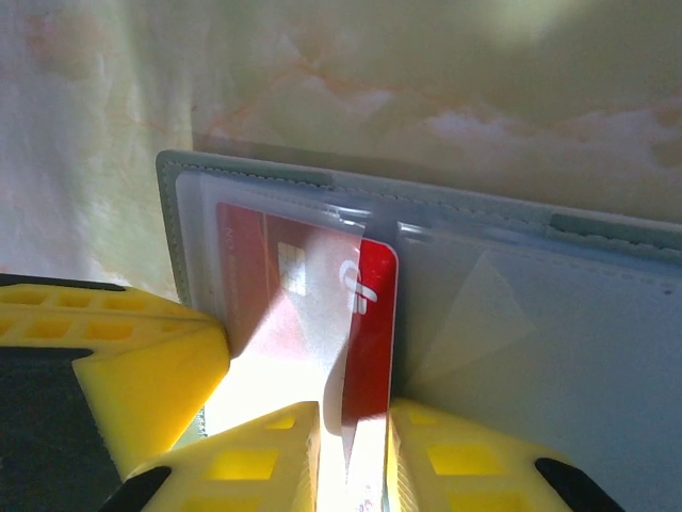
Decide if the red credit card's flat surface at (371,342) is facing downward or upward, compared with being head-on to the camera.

downward

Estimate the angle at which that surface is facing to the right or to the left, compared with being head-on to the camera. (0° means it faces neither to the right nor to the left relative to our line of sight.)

40° to the left

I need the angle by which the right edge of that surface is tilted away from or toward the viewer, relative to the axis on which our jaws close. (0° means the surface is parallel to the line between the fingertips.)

40° toward the viewer

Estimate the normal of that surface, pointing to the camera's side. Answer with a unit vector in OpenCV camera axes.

[-0.66, 0.20, -0.73]

